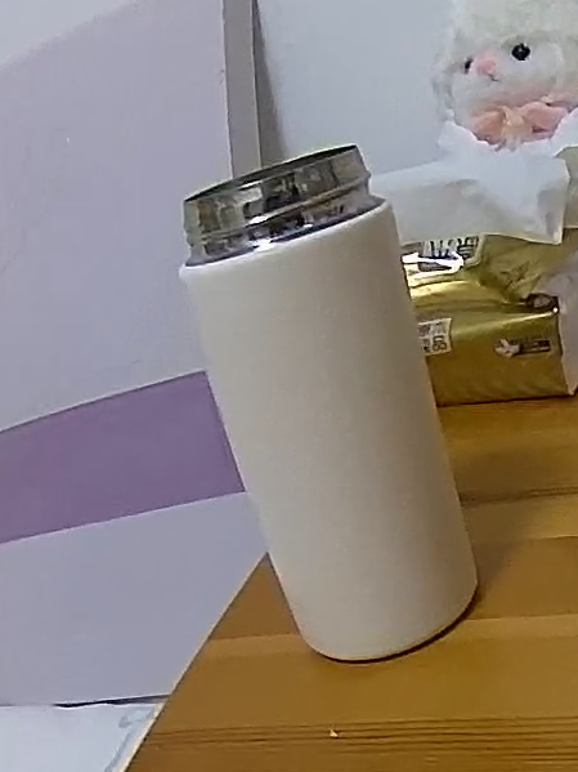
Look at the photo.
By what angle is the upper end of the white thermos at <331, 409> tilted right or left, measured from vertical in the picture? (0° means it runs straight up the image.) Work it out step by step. Ends: upper <276, 162>; lower <403, 654>
Result: Left by 14°.
